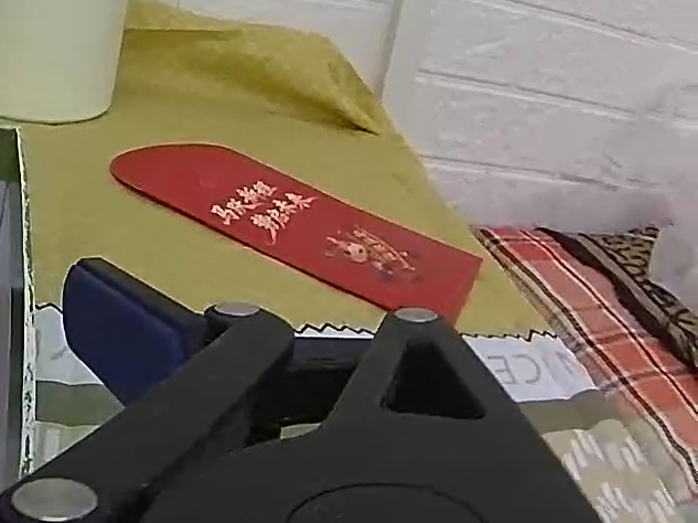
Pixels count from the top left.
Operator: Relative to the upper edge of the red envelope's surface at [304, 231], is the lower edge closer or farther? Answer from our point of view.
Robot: closer
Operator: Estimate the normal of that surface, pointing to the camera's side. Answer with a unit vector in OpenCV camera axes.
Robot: [0.29, -0.85, -0.43]
